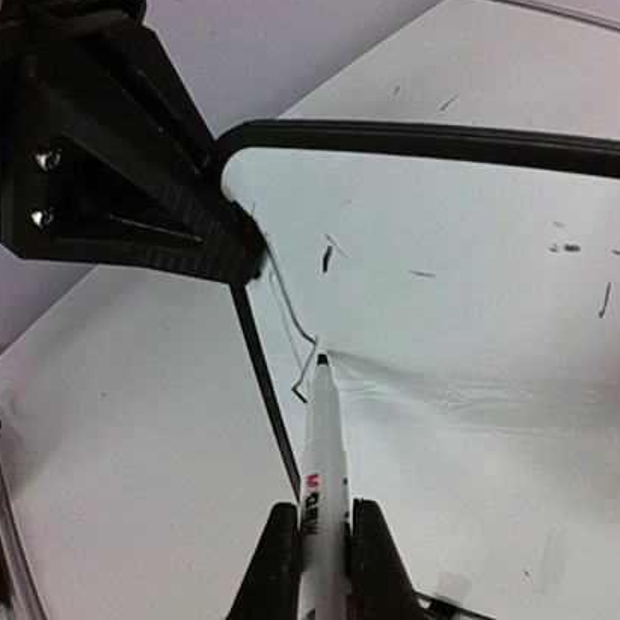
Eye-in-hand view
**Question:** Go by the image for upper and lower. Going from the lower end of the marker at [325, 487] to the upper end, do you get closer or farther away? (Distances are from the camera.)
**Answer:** farther away

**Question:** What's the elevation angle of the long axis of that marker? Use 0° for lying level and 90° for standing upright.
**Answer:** 26 degrees

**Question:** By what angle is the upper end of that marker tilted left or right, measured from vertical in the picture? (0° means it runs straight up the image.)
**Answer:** 0 degrees

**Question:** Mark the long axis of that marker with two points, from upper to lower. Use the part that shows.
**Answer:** [325, 355] and [326, 619]

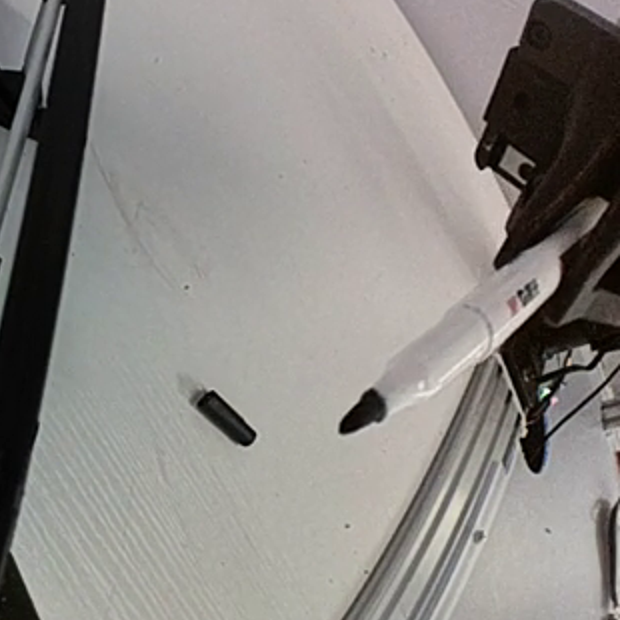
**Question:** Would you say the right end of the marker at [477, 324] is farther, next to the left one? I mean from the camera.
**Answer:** yes

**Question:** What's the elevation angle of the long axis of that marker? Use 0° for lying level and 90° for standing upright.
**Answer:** 8 degrees

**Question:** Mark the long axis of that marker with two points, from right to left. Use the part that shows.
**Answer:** [603, 201] and [341, 434]

